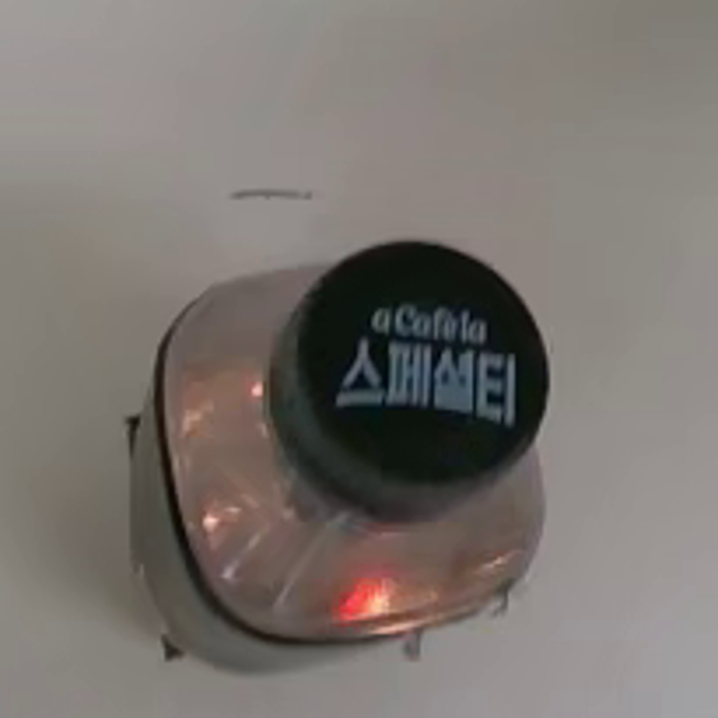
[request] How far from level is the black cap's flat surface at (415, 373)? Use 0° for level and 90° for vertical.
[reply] 2°
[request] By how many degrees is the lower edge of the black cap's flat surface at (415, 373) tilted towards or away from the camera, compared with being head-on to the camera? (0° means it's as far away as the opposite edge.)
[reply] 18° towards the camera
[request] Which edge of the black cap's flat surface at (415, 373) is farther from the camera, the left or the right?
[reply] The right edge
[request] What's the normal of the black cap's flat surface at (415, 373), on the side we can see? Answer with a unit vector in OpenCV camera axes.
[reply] x=0.24, y=-0.30, z=-0.92
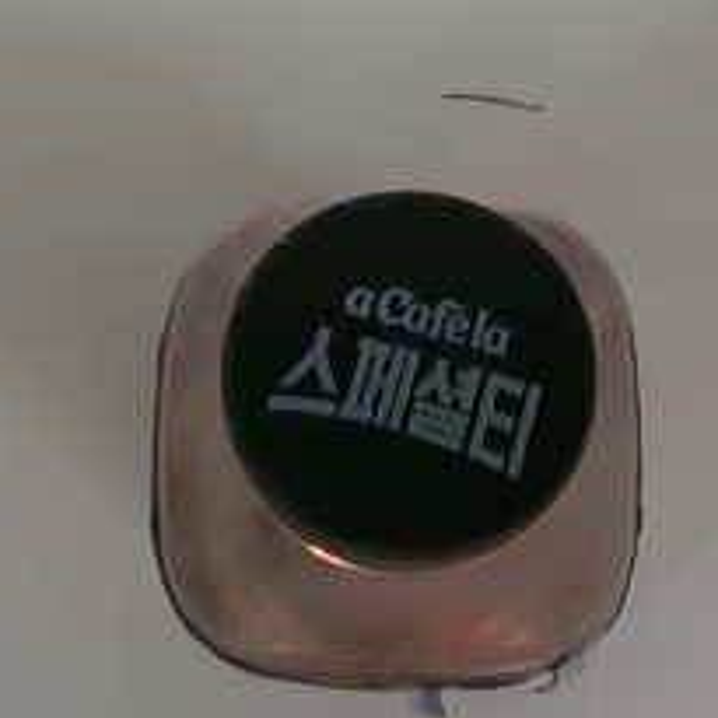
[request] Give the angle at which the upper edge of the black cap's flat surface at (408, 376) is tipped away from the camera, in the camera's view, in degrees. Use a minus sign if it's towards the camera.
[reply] 12
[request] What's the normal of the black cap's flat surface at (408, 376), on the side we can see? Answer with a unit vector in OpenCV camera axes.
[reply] x=0.07, y=-0.22, z=-0.97
